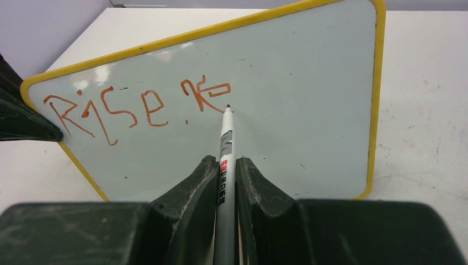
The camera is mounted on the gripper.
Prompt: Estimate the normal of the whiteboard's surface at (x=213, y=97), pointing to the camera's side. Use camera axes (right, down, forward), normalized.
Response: [-0.05, 0.54, -0.84]

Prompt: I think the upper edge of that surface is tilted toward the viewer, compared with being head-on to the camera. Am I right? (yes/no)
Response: yes

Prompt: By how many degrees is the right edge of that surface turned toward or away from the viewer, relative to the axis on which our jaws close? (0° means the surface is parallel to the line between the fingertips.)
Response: toward by 3 deg

